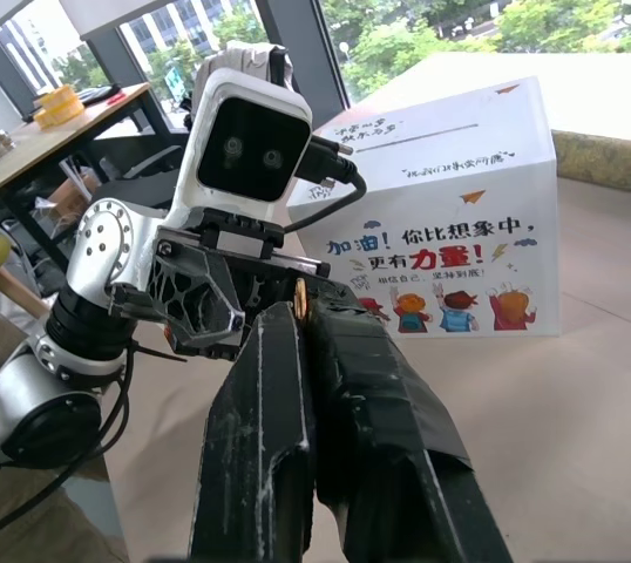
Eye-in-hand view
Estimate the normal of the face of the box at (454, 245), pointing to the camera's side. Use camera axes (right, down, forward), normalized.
(-0.22, 0.65, -0.72)
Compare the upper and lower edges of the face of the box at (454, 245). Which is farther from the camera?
lower
